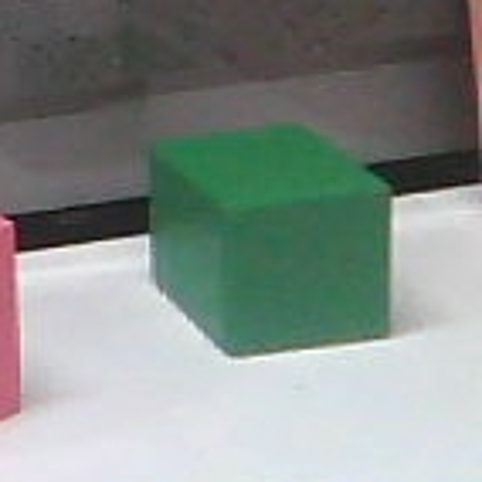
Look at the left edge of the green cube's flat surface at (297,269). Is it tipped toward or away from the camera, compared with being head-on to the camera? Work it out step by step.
Normal (right, down, forward): [0.43, 0.41, -0.80]
Result: Toward the camera
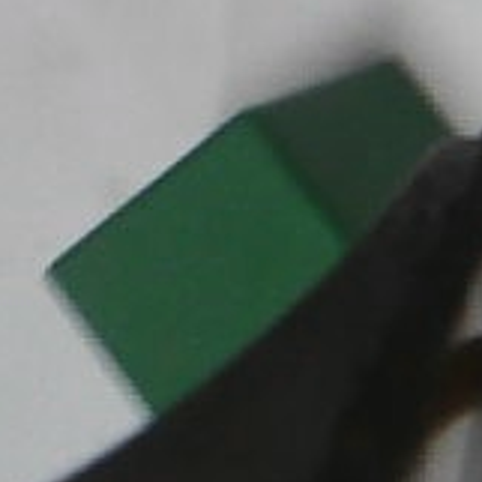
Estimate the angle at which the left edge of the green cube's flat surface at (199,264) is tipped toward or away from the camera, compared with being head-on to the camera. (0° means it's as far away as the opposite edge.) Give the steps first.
Normal (right, down, forward): [-0.52, 0.28, -0.81]
Result: Away from the camera by 34°
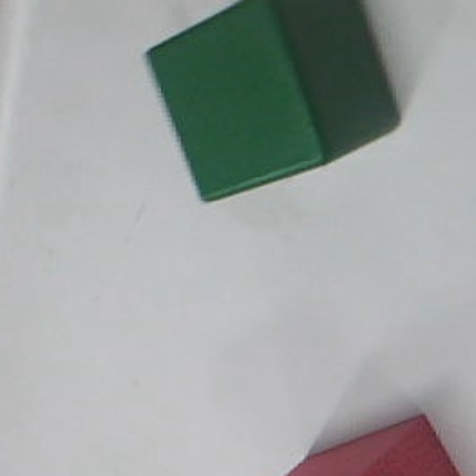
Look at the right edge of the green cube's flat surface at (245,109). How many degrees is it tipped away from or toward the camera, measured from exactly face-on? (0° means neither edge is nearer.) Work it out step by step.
Normal (right, down, forward): [-0.57, 0.31, -0.76]
Result: Toward the camera by 35°
